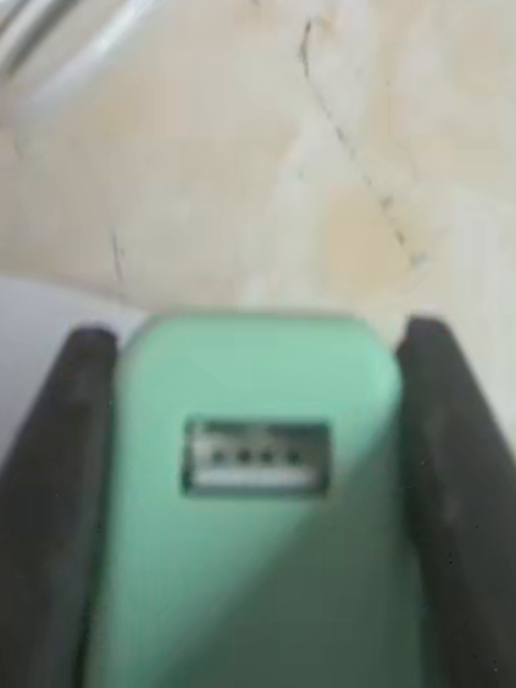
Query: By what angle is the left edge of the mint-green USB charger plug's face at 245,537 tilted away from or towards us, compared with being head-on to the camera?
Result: 5° towards
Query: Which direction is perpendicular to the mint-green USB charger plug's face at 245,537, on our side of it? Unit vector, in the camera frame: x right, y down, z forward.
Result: [0.10, 0.00, -0.99]
